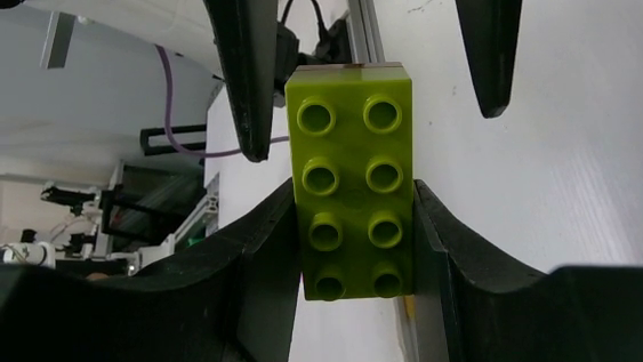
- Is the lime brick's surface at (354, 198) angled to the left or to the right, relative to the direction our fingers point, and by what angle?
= 1° right.
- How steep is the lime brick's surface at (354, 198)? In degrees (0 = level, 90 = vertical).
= 61°.
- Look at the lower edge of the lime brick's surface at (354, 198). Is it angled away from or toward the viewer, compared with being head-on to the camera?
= Away.
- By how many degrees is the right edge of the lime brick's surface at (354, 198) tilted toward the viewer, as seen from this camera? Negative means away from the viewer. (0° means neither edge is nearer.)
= 2
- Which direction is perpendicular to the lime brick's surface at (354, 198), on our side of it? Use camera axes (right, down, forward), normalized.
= (-0.10, 0.38, -0.92)
